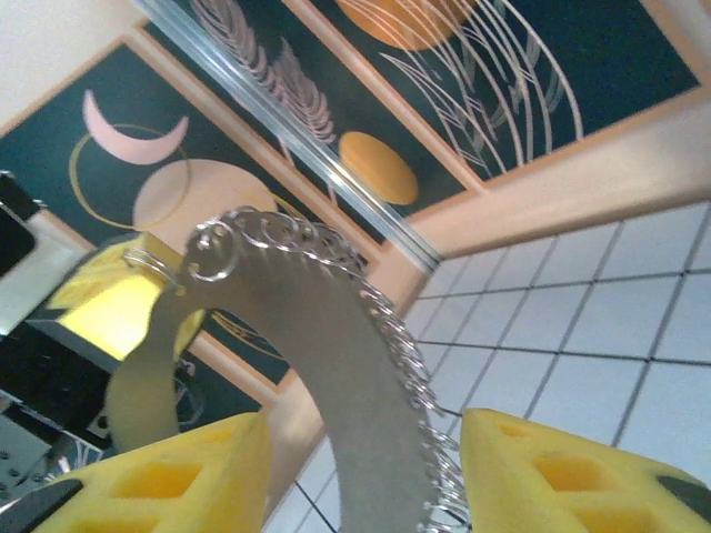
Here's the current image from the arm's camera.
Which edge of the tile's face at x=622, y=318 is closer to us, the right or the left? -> Right
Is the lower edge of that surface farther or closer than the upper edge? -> Closer
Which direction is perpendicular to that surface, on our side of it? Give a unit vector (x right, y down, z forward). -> (-0.73, -0.64, -0.23)
